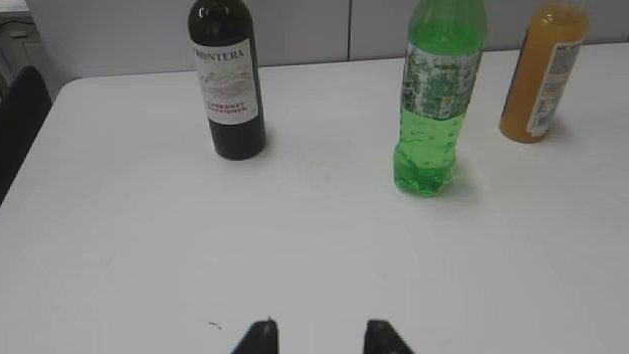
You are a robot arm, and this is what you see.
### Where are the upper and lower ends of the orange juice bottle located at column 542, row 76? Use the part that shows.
column 567, row 3 and column 519, row 142

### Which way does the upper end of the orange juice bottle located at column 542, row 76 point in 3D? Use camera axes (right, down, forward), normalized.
(-0.04, -0.73, -0.68)

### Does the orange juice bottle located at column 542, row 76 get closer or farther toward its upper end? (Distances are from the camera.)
Closer

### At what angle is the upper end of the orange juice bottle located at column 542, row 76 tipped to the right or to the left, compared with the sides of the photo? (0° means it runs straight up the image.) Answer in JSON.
{"direction": "right", "degrees": 19}

